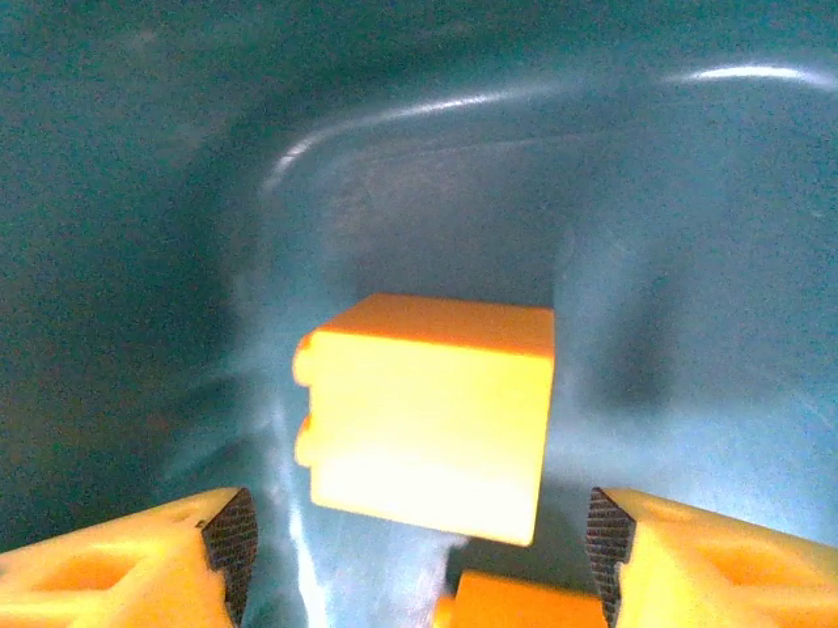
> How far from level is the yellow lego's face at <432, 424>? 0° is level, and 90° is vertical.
2°.
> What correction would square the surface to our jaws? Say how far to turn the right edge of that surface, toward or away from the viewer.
Turn it 13° away from the viewer.
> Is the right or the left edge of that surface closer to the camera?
The right edge.
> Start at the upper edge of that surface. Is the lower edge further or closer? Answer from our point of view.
Further.
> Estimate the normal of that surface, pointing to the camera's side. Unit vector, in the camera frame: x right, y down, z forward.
(-0.23, 0.21, -0.95)
